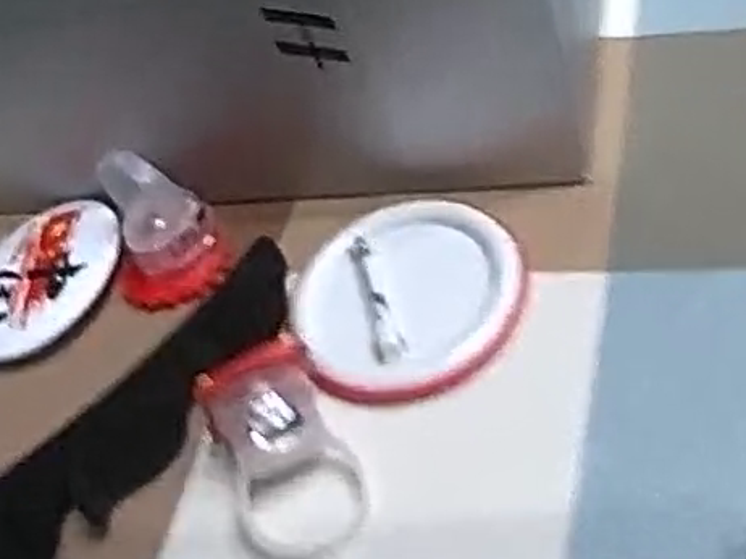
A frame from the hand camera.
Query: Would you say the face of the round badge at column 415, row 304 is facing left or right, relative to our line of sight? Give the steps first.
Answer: Normal (right, down, forward): [-0.30, -0.61, -0.73]
Result: Left.
